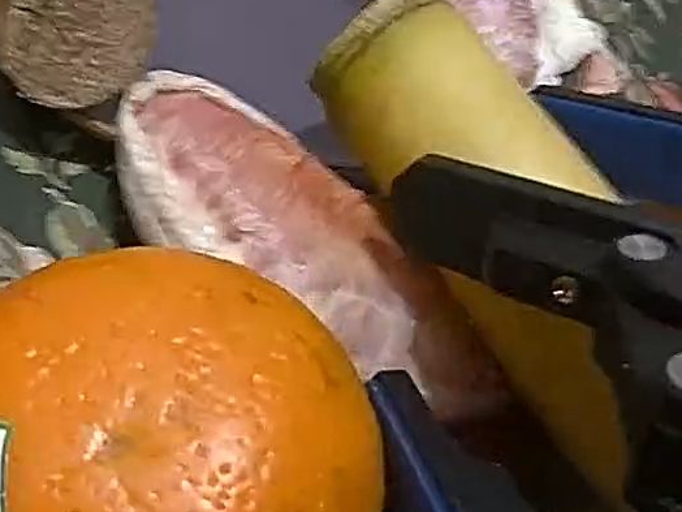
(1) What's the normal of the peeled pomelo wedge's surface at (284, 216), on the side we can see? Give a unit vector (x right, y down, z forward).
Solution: x=0.38, y=-0.44, z=-0.81
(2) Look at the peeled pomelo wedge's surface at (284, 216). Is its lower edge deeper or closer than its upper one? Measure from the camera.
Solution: closer
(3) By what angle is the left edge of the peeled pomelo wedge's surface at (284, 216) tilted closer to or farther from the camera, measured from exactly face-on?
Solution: 22 degrees closer
